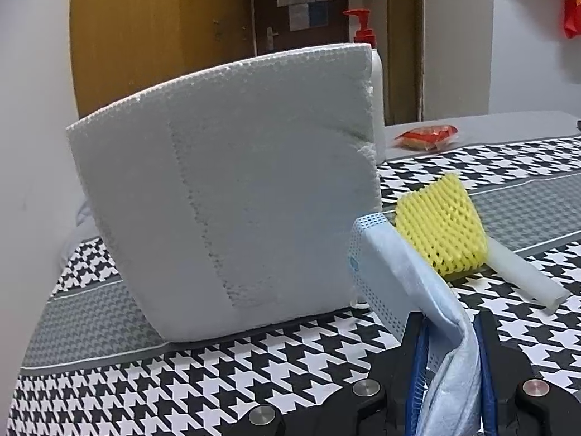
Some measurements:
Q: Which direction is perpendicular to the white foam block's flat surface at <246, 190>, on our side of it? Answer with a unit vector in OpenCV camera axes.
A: (0.04, 0.47, -0.88)
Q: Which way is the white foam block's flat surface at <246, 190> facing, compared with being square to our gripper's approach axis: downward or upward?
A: downward
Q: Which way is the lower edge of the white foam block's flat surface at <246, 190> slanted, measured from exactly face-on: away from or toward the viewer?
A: away from the viewer
